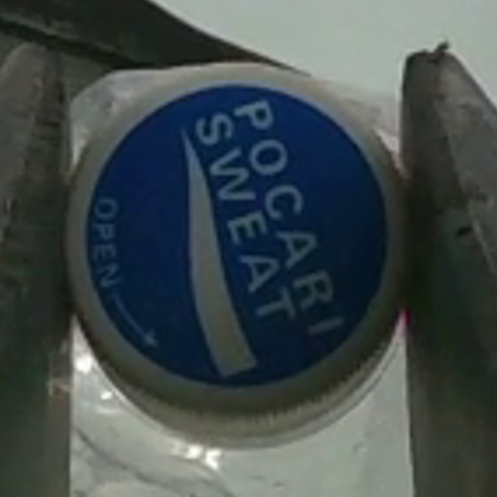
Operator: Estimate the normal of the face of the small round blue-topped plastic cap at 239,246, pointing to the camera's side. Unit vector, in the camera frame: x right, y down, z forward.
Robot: x=0.03, y=-0.25, z=-0.97
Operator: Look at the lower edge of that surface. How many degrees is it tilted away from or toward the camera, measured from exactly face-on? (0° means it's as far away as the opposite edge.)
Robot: Toward the camera by 15 degrees.
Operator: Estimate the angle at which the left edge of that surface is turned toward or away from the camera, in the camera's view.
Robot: Toward the camera by 1 degree.
